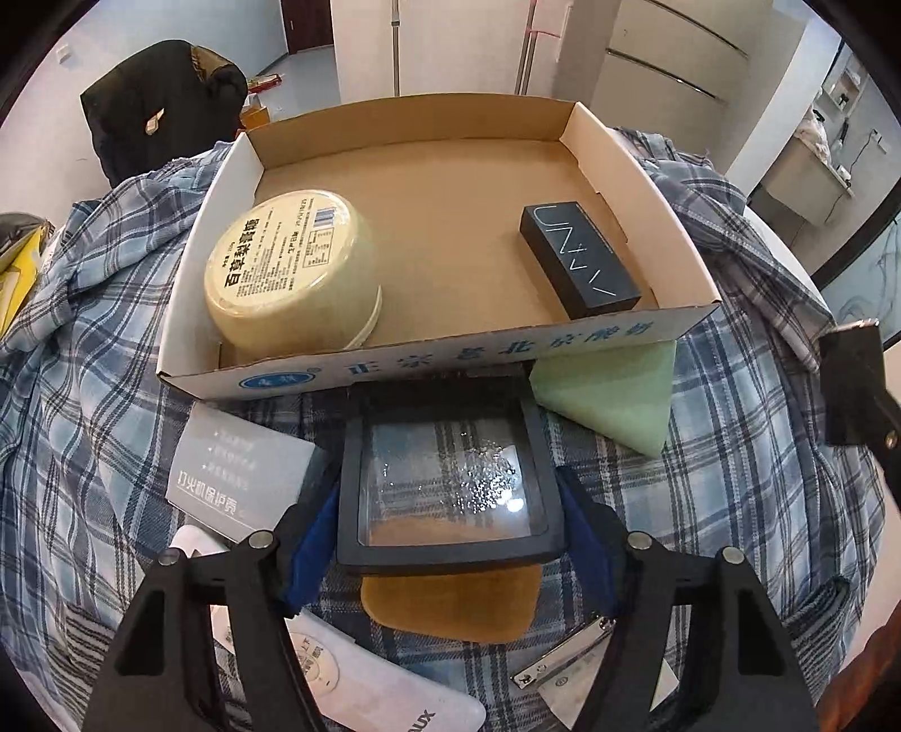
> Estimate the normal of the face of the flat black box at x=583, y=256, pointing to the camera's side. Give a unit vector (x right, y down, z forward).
x=0.02, y=-0.39, z=-0.92
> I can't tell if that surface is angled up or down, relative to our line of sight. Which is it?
Up
